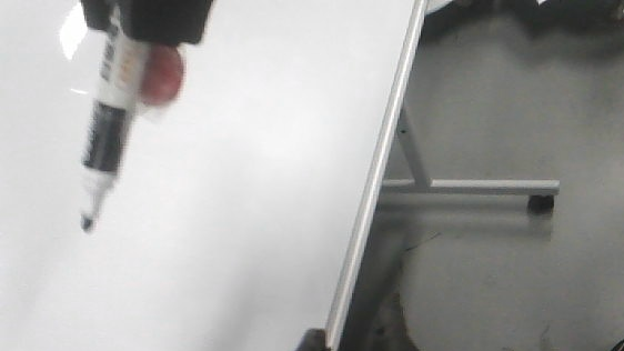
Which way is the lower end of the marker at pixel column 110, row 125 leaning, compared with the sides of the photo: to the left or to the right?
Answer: to the left
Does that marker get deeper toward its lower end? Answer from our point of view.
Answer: yes
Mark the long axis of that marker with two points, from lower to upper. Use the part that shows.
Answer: column 87, row 231 and column 134, row 14
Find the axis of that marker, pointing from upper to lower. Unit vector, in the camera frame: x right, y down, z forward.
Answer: x=-0.34, y=0.90, z=0.28
